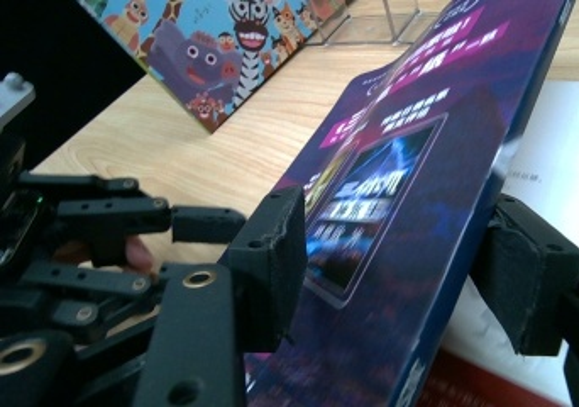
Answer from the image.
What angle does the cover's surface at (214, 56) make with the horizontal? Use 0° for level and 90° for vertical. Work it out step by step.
Normal (right, down, forward): (0.54, 0.21, -0.82)
Up: (-0.43, -0.58, -0.69)
Result: 78 degrees

